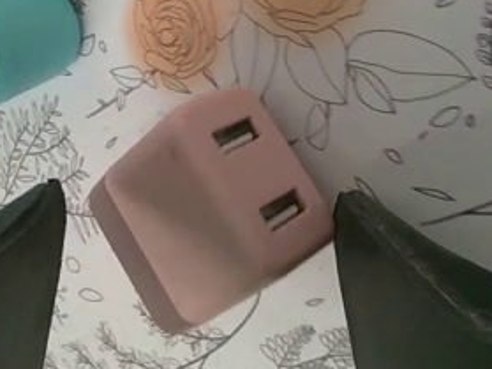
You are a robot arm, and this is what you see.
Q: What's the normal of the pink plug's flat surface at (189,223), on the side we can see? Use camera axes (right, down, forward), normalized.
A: (-0.55, 0.31, -0.78)
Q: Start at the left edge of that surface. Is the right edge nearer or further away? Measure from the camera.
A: nearer
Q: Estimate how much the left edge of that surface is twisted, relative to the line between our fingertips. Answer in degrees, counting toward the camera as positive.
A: -36
